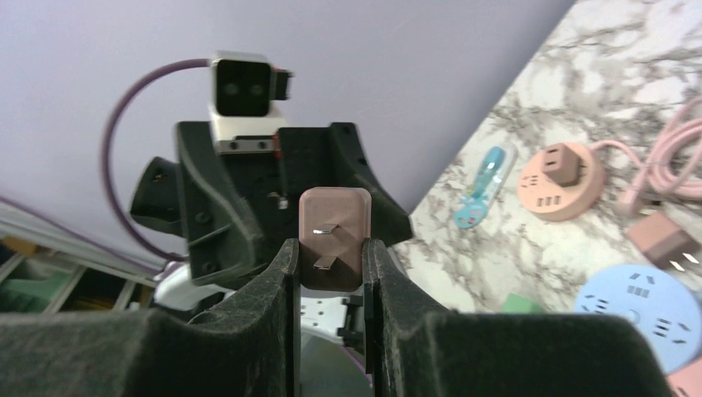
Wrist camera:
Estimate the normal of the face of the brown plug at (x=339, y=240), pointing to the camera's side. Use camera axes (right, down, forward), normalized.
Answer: (-0.01, -0.06, -1.00)
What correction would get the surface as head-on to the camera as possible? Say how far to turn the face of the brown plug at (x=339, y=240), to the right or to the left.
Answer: turn it 2 deg right
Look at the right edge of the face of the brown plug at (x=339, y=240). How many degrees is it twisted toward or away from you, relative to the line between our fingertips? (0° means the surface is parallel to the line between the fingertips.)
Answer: 1 deg toward
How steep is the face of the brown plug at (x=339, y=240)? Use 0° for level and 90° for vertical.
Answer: 64 deg
